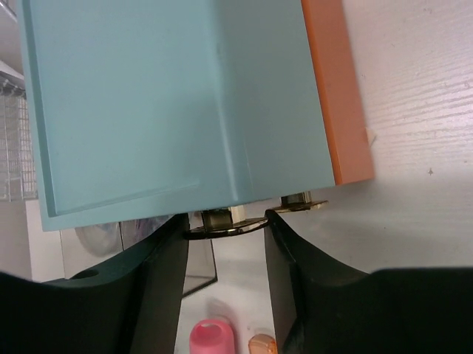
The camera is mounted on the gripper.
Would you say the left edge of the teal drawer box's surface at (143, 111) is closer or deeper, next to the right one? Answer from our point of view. Deeper.
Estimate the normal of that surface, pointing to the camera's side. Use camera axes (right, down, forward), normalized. x=-0.64, y=0.06, z=-0.76
